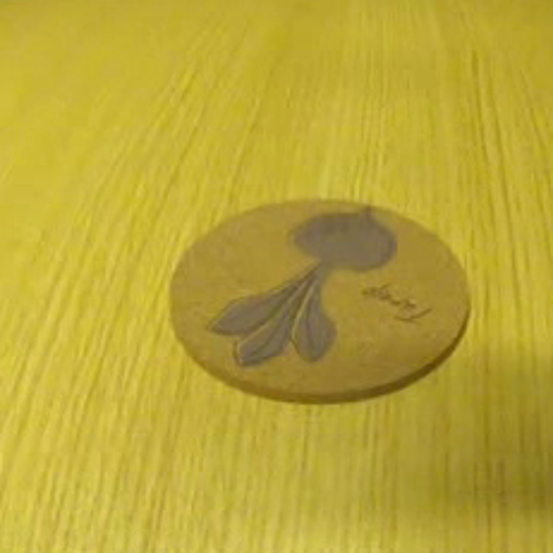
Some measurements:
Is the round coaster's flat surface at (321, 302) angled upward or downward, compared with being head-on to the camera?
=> Up
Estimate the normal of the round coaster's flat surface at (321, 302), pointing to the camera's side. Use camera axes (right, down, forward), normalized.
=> (0.00, -0.75, -0.66)
